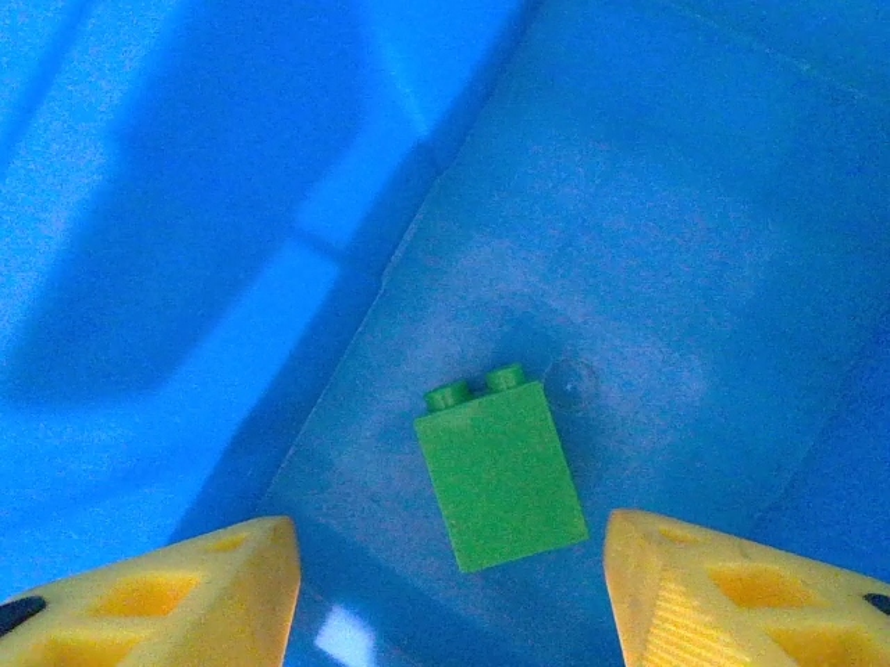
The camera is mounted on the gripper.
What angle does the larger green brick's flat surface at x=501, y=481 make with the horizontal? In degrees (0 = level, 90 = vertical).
5°

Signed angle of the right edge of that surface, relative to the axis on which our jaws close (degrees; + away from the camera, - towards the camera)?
-2

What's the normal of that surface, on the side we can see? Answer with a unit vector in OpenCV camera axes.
[-0.04, -0.01, -1.00]

